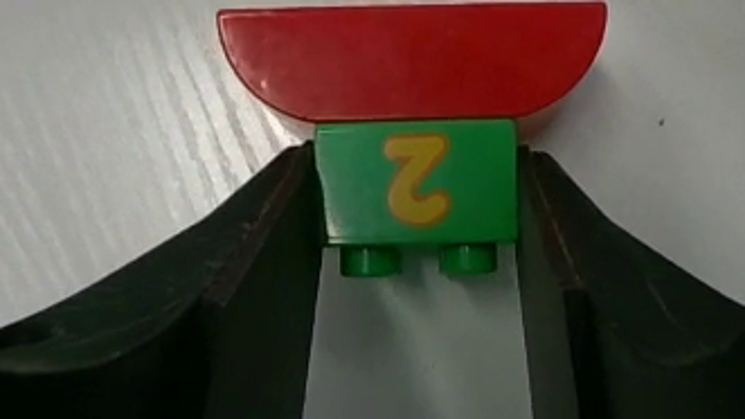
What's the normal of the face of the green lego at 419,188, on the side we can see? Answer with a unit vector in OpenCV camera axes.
(-0.08, -0.01, -1.00)
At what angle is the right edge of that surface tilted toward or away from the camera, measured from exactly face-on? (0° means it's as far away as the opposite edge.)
Toward by 1 degree.
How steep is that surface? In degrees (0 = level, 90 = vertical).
5 degrees.
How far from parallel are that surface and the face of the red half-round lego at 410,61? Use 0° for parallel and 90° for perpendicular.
3 degrees.
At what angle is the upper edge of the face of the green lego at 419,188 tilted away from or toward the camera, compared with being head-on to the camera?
Away by 2 degrees.
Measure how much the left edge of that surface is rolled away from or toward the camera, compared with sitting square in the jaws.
Toward by 1 degree.
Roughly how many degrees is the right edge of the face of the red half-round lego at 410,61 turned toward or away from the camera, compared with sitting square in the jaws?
Away by 2 degrees.
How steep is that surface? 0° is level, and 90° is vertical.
8 degrees.
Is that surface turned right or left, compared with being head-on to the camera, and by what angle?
Left by 1 degree.
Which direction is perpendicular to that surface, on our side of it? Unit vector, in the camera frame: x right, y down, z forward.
(-0.07, 0.05, -1.00)
